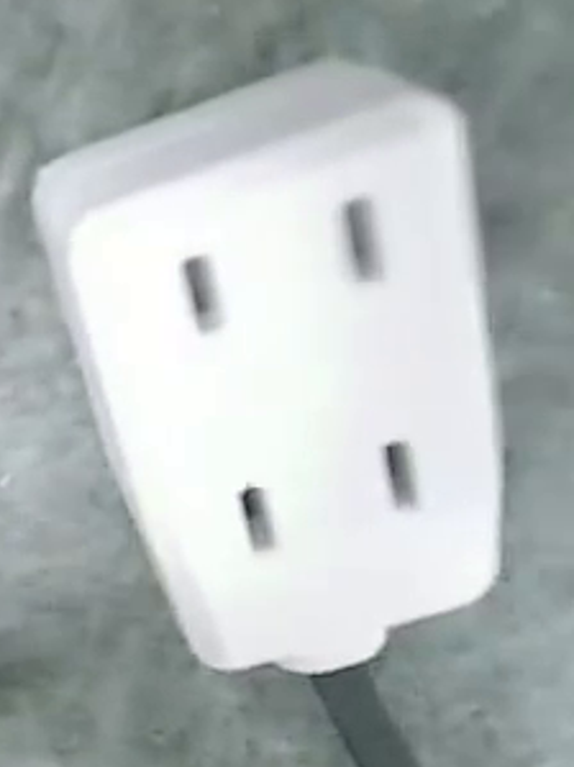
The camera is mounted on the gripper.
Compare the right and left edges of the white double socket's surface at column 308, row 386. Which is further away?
right
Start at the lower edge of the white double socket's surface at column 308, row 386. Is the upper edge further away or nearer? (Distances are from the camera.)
nearer
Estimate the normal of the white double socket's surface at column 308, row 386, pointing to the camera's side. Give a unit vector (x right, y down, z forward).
x=0.30, y=0.40, z=-0.87
